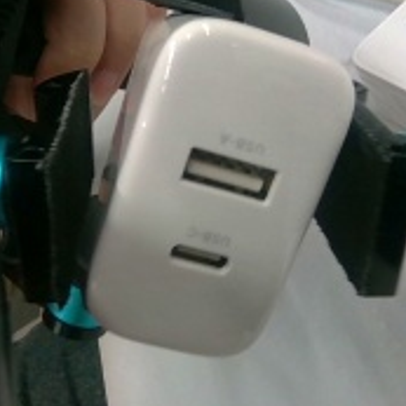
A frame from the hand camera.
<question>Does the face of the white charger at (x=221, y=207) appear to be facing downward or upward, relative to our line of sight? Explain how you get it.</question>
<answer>Normal (right, down, forward): [0.12, 0.31, -0.94]
Result: Down.</answer>
